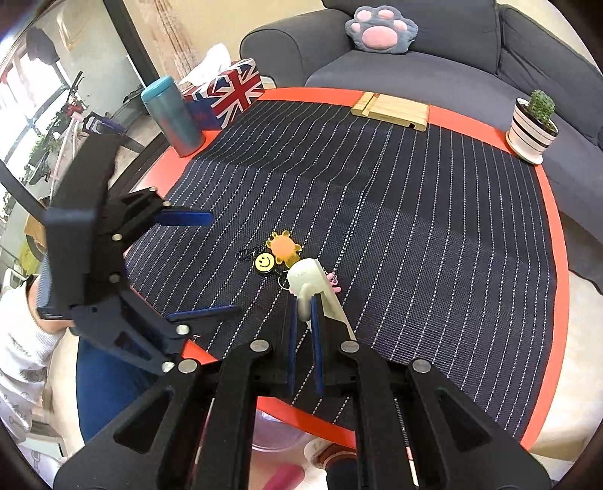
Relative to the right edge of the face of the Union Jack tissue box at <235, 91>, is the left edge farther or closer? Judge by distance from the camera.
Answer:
Closer
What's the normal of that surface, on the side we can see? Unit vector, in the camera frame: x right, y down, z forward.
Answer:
(0.88, 0.32, -0.34)
